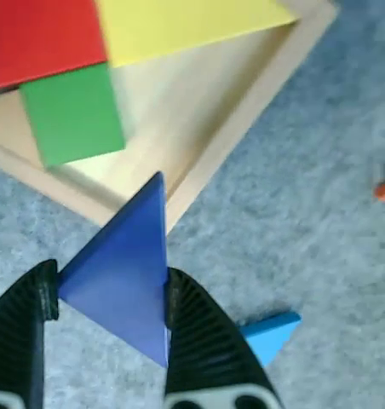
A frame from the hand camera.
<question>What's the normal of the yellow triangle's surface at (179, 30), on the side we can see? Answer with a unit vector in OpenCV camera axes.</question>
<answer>[0.17, 0.39, -0.90]</answer>
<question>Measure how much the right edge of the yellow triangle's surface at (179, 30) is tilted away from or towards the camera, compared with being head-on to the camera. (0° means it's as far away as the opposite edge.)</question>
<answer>8° away from the camera</answer>
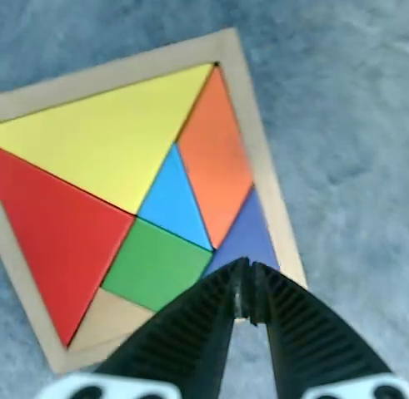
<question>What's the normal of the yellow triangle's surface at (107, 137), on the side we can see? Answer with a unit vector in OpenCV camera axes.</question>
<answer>[-0.12, 0.18, -0.98]</answer>
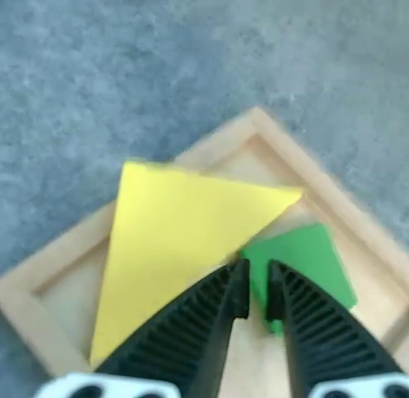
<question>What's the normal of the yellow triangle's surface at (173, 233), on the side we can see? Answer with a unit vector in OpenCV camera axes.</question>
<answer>[0.17, -0.18, -0.97]</answer>
